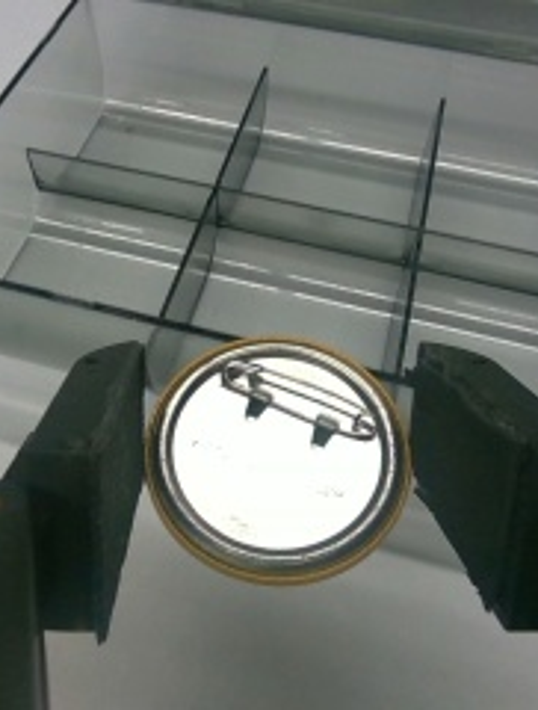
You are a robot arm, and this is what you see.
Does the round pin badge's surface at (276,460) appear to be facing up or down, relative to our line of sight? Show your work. Normal (right, down, forward): [0.01, -0.34, -0.94]
Result: up
